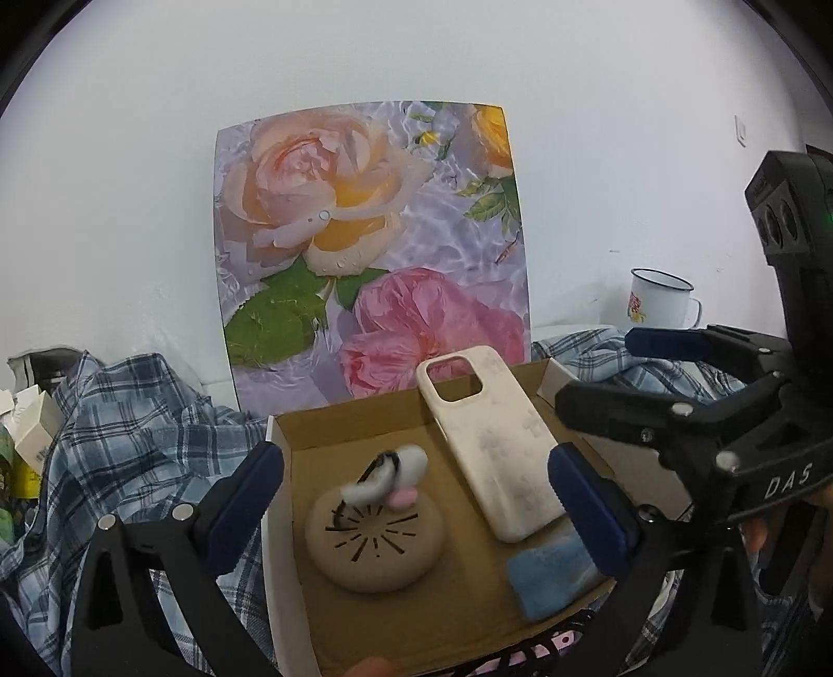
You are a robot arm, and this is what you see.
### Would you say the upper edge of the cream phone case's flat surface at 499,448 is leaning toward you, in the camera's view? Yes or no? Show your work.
Normal (right, down, forward): (0.10, -0.68, -0.73)
Result: No.

